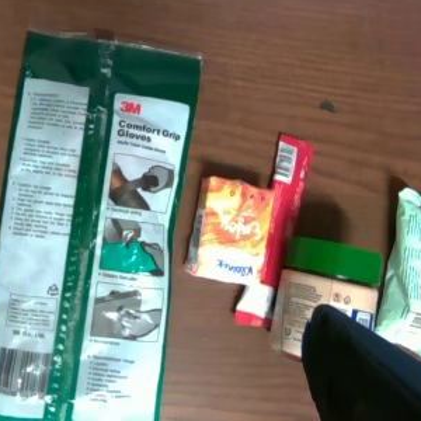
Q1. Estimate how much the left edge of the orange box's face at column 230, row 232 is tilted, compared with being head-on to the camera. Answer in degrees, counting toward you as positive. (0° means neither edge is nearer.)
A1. 19

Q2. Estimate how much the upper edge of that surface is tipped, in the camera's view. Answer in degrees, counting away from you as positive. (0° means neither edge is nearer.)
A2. 1

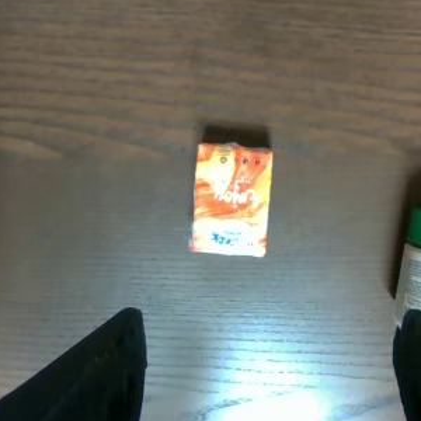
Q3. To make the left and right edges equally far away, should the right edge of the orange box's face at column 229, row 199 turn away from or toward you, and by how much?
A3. Turn it away from me by 1°.

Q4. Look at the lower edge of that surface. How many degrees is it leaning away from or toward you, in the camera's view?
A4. Away from me by 7°.

